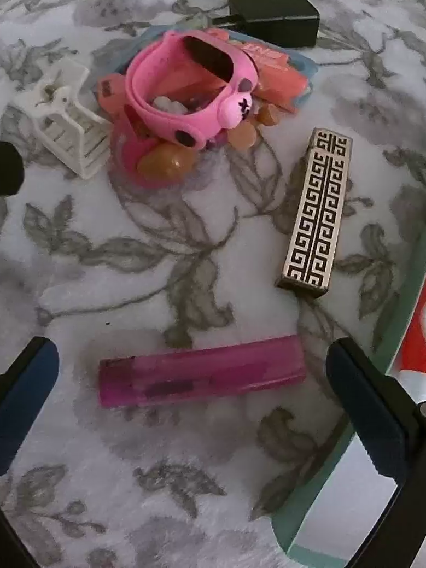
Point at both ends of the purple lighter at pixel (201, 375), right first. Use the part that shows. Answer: (304, 356) and (97, 385)
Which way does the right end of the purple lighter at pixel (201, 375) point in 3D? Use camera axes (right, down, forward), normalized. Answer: [0.99, -0.14, 0.07]
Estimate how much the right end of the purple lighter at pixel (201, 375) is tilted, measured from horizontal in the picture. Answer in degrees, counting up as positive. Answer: 8
